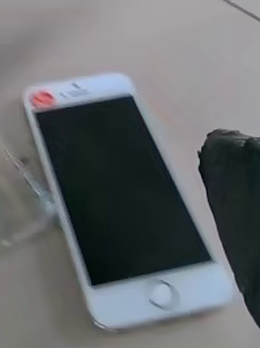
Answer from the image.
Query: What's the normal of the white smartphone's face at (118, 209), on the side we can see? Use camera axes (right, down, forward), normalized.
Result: [0.19, -0.52, -0.83]
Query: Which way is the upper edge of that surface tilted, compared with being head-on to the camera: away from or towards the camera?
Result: Away
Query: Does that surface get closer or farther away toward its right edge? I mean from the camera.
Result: Farther away
